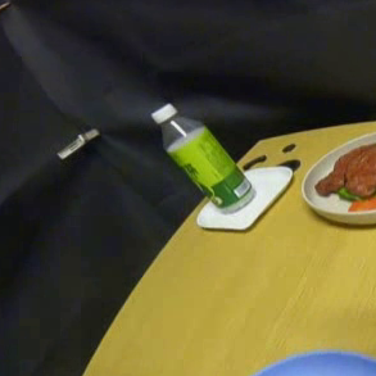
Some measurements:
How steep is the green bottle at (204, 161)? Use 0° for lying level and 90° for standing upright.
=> 85°
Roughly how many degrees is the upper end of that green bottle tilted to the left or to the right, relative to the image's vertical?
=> Left by 40°
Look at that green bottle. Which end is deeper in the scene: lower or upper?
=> Lower
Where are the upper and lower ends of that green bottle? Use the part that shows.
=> (168, 118) and (241, 206)
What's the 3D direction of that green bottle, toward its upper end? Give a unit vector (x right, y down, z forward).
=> (-0.60, -0.77, -0.24)
